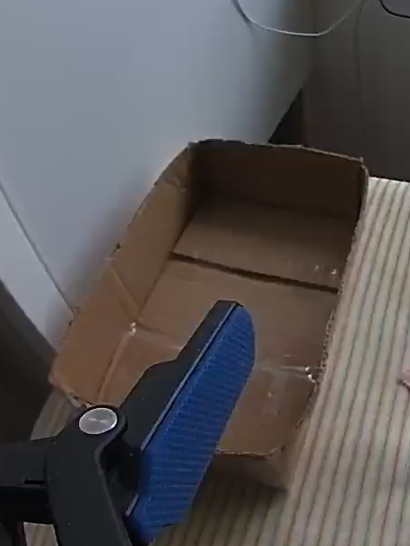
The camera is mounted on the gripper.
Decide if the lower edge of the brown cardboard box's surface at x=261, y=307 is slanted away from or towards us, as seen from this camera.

towards

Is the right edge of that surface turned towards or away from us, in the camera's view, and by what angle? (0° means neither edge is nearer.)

11° towards

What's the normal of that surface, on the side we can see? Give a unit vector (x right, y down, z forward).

[-0.22, -0.62, -0.75]

